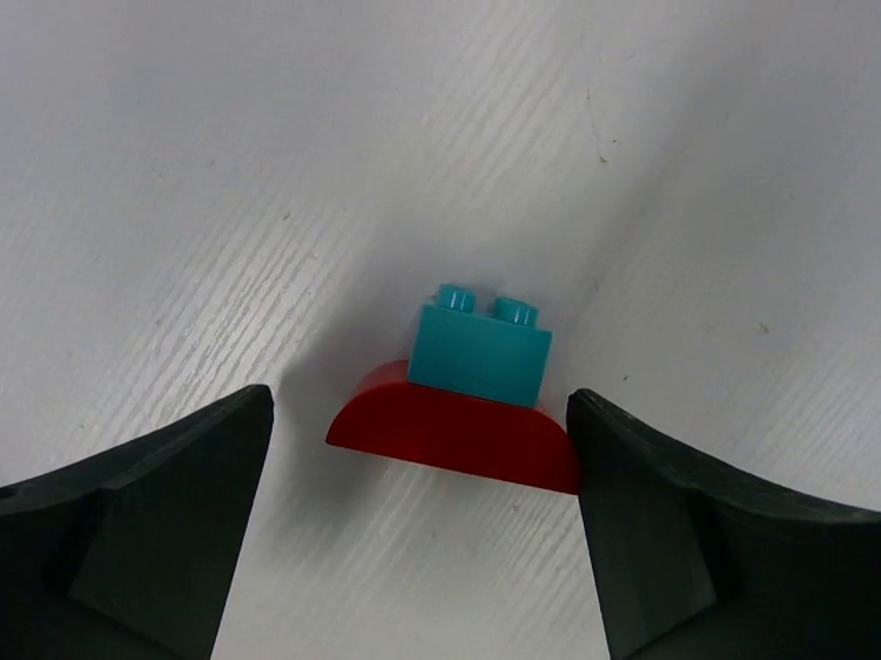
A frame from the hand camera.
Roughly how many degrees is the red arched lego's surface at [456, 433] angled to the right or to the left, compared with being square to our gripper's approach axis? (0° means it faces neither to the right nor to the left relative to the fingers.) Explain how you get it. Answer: Normal (right, down, forward): (-0.01, 0.09, -1.00)
Fingers: (0.00, -0.76, 0.65)
Result: left by 2 degrees
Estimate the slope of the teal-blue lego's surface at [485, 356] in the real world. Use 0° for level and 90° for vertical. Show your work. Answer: Normal (right, down, forward): (-0.02, -0.01, -1.00)
Up: (0.02, 0.12, -0.99)
Result: 7 degrees
